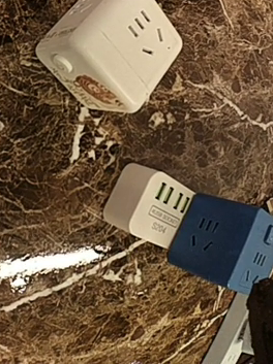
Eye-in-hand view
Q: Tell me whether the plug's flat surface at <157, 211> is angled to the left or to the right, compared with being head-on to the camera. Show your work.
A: Normal (right, down, forward): (0.64, 0.19, -0.74)
Result: right
